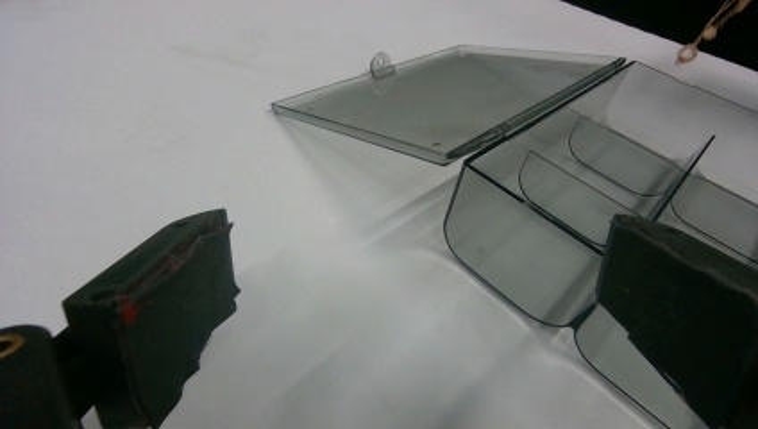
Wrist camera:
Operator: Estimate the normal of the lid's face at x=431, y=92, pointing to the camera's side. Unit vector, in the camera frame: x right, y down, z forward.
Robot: (0.12, -0.70, -0.70)
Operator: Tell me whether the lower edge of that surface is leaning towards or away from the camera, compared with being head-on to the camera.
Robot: towards the camera
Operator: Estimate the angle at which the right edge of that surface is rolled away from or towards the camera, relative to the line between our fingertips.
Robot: 7 deg away from the camera
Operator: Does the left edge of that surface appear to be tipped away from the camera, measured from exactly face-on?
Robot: no
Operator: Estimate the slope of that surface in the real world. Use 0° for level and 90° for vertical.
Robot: 1 deg
